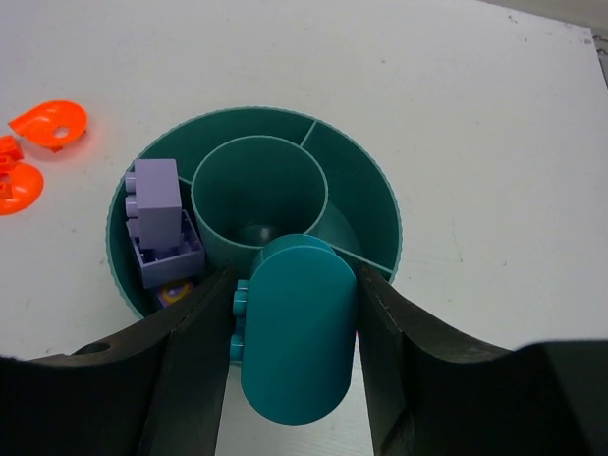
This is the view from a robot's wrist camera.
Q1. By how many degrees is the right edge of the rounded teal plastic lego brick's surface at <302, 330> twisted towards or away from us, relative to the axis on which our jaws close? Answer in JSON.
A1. {"direction": "away", "degrees": 5}

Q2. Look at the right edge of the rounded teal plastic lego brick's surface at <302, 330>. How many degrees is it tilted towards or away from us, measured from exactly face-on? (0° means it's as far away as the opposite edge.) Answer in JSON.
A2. {"direction": "away", "degrees": 4}

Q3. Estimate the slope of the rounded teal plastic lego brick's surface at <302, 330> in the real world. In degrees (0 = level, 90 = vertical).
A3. 36 degrees

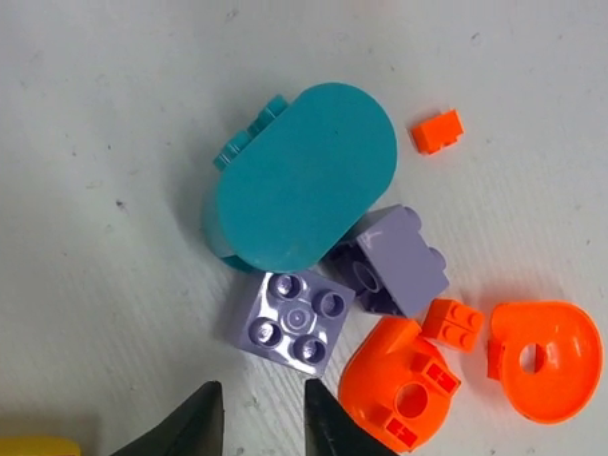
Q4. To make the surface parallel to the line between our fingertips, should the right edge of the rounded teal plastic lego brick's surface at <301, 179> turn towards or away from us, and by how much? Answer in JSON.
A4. {"turn": "towards", "degrees": 17}

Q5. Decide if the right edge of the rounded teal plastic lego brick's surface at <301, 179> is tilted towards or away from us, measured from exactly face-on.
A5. away

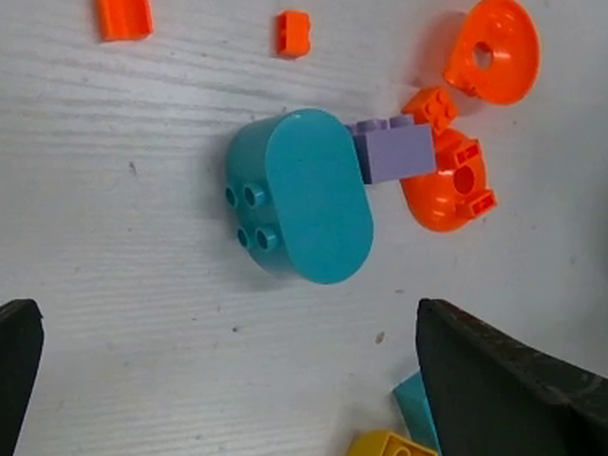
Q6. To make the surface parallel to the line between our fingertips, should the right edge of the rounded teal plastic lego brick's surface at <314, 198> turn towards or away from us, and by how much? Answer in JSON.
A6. {"turn": "towards", "degrees": 26}

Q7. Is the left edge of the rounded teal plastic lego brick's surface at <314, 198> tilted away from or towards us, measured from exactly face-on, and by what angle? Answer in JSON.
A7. {"direction": "towards", "degrees": 31}

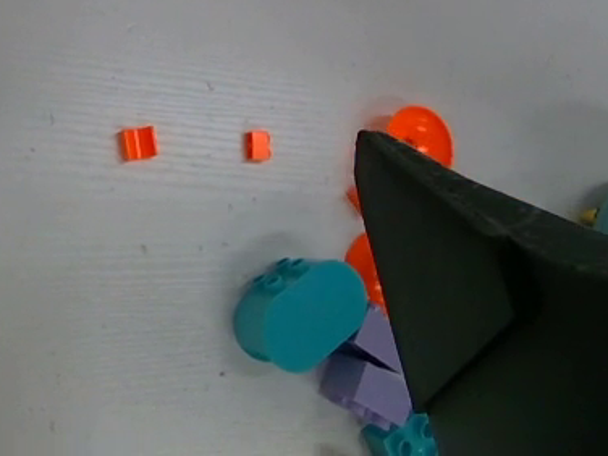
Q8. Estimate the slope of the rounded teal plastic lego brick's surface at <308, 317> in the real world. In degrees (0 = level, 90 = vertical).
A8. 1 degree

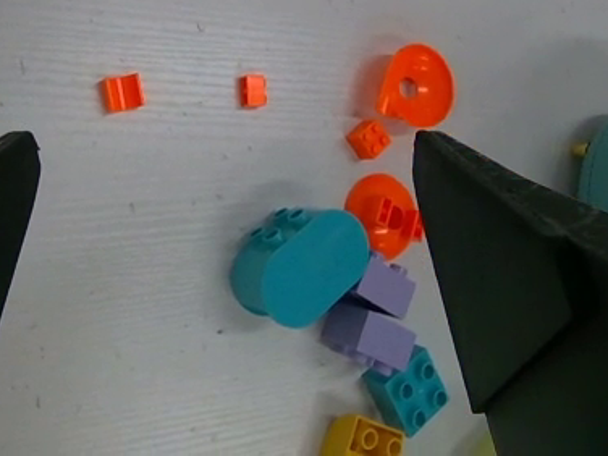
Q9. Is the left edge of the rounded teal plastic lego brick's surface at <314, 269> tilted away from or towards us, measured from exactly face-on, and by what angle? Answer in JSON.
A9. {"direction": "towards", "degrees": 30}

